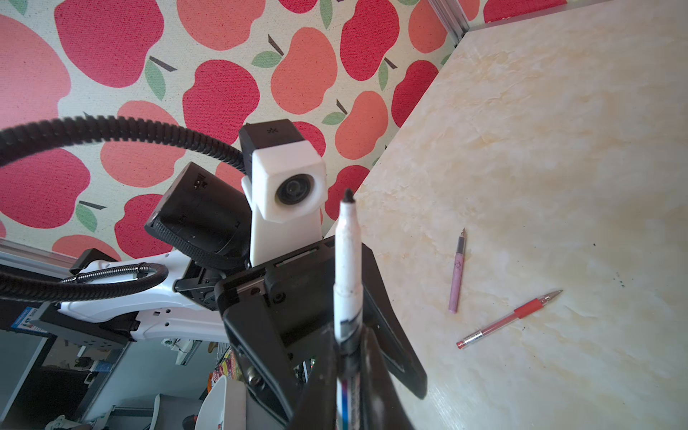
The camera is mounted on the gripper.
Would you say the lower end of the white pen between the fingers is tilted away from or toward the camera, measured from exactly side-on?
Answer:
away
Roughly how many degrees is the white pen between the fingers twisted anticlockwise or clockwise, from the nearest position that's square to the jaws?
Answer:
anticlockwise by 1 deg
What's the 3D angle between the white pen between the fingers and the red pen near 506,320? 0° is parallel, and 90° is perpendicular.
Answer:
46 deg
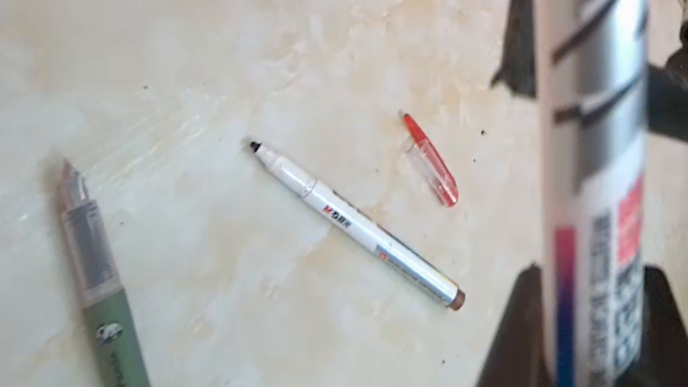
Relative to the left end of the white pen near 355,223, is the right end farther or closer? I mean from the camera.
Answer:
farther
